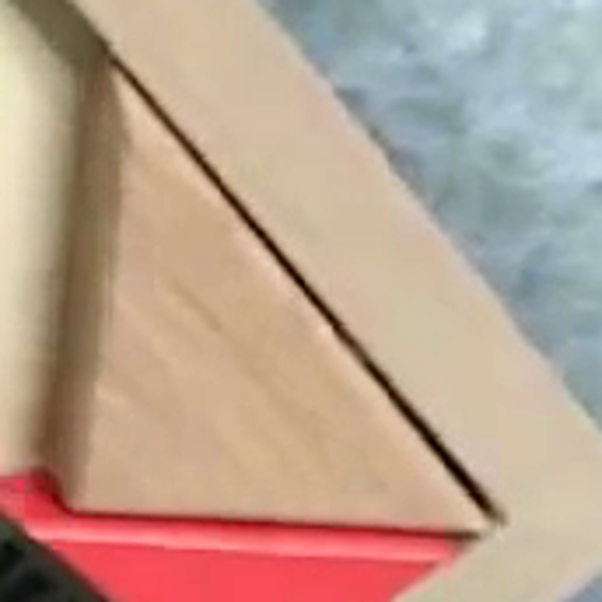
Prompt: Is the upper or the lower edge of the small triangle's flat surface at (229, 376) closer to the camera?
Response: upper

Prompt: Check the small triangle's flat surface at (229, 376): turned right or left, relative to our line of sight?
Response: right

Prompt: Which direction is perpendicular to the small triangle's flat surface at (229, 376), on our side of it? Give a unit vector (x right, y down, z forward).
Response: (0.29, 0.35, -0.89)

